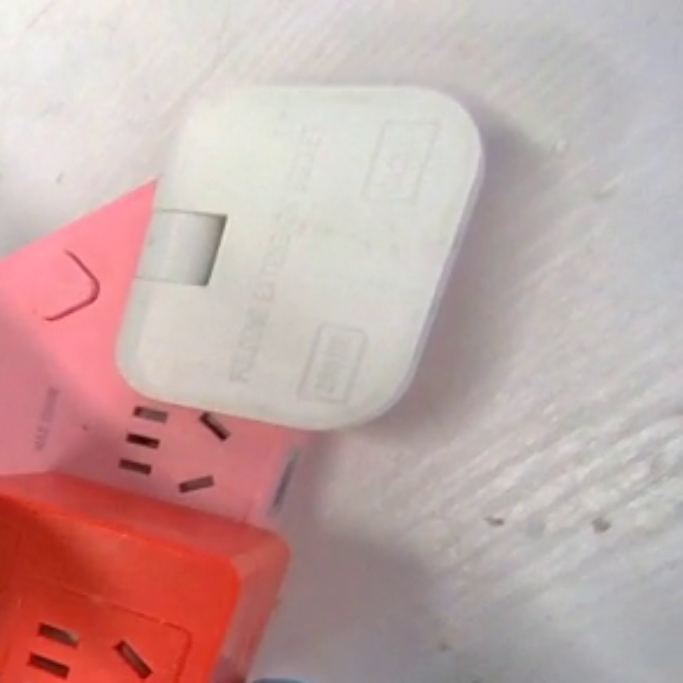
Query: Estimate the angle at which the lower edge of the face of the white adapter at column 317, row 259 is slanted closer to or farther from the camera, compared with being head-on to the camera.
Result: 10° closer to the camera
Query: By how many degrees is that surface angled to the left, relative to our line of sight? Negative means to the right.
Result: 6
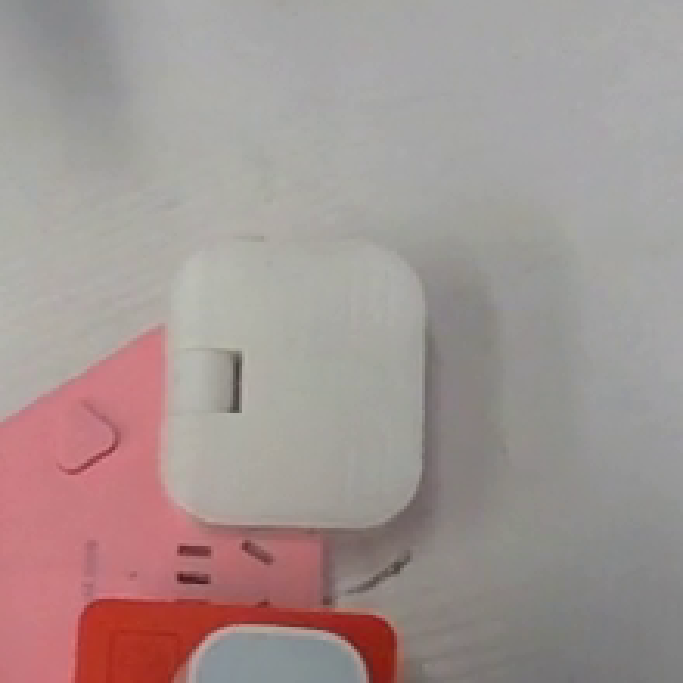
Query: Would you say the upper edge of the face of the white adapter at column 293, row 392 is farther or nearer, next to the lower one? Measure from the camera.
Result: farther
